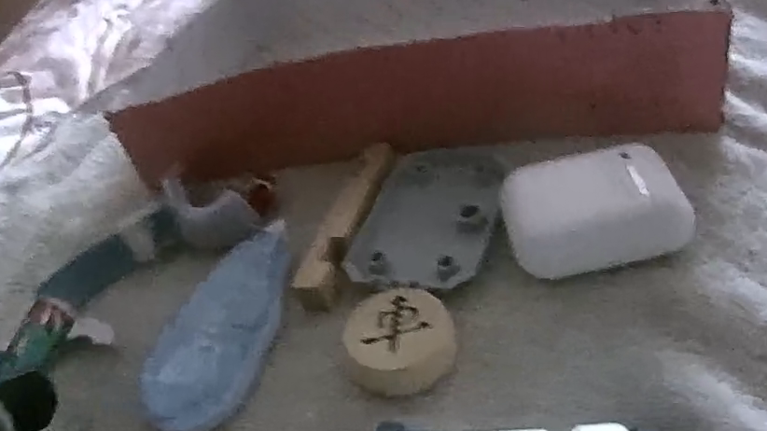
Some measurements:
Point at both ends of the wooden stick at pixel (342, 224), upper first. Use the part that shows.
(384, 143) and (302, 306)

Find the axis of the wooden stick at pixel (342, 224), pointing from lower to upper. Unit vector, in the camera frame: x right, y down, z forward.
x=0.30, y=-0.68, z=0.67

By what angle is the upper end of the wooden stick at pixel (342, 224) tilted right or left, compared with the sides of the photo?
27 degrees right

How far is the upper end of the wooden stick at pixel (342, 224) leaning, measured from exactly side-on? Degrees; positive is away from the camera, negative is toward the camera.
41

